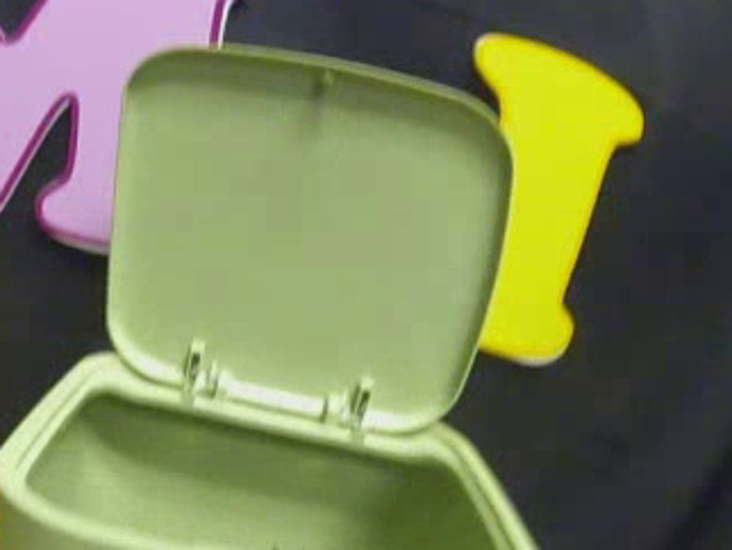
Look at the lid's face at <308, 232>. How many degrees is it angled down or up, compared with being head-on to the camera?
9° down
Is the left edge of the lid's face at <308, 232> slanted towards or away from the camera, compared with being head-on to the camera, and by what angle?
0°
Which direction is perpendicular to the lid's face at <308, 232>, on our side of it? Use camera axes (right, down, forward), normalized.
[0.06, 0.21, -0.98]
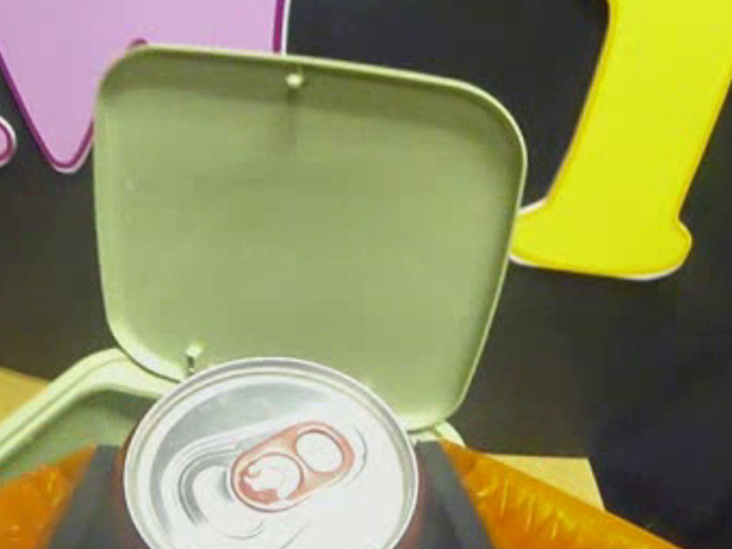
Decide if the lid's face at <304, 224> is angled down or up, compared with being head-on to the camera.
Down
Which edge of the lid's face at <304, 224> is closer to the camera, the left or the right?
Right
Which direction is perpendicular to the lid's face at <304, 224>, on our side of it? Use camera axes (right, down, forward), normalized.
[-0.24, 0.48, -0.84]
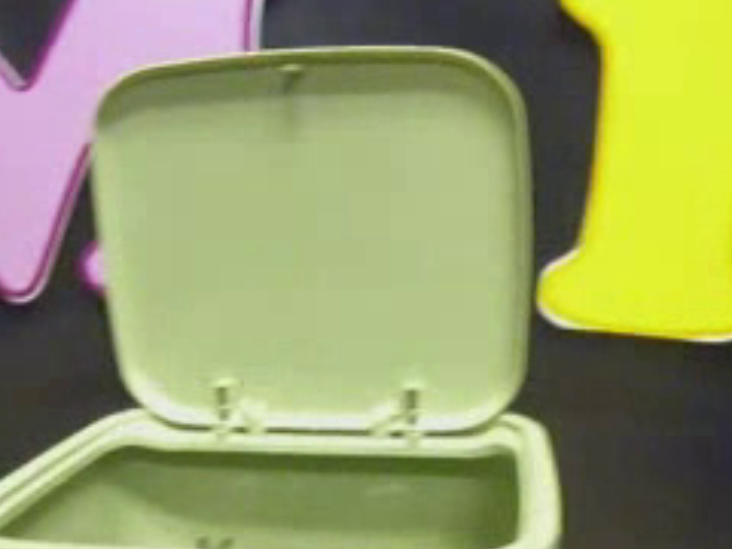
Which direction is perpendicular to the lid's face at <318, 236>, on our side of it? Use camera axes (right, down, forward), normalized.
[-0.18, 0.16, -0.97]
